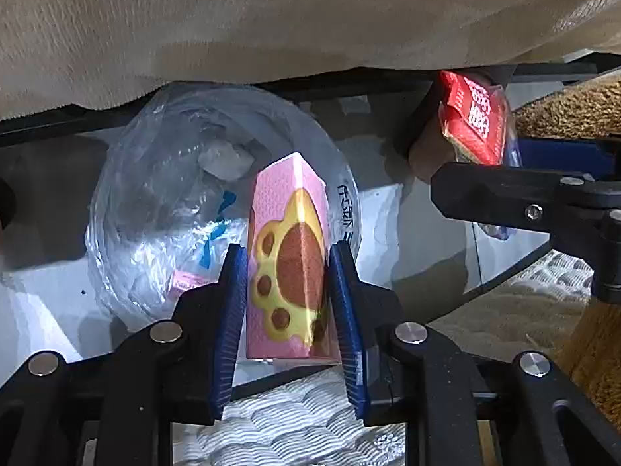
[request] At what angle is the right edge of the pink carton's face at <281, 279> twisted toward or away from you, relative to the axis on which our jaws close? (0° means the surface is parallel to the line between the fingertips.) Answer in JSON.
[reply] {"direction": "toward", "degrees": 32}
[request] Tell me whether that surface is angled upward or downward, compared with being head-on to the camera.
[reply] up
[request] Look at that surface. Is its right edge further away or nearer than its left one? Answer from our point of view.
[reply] nearer
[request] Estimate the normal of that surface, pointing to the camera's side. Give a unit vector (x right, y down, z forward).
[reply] x=-0.49, y=-0.32, z=-0.81
